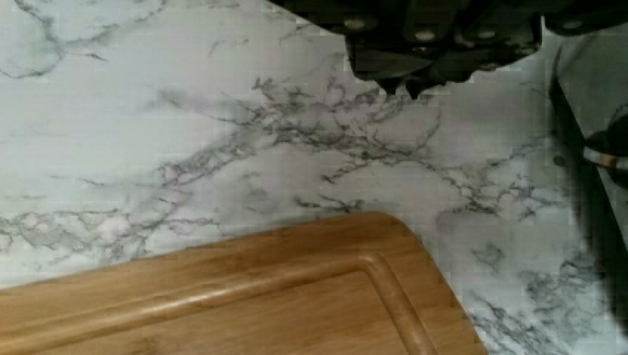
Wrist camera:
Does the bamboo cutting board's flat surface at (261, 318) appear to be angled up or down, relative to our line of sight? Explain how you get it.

Normal (right, down, forward): (0.04, -0.45, -0.89)
Result: Up.

